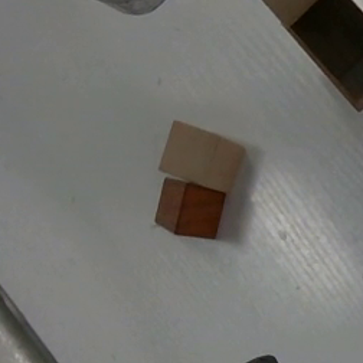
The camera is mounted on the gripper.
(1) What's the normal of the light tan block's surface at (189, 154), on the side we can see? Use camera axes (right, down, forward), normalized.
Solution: (-0.51, -0.17, -0.85)
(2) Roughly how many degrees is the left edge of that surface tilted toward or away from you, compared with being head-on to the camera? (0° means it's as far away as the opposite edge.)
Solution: 30 deg away from me
